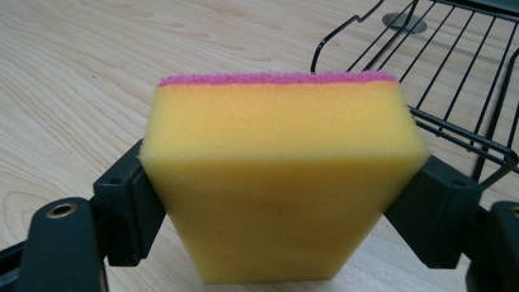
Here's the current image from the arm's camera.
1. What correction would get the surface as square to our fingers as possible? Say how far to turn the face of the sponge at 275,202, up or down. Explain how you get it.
Normal (right, down, forward): [0.05, 0.73, -0.68]
Fingers: [-0.04, -0.33, 0.94]
Result: turn it 28° up
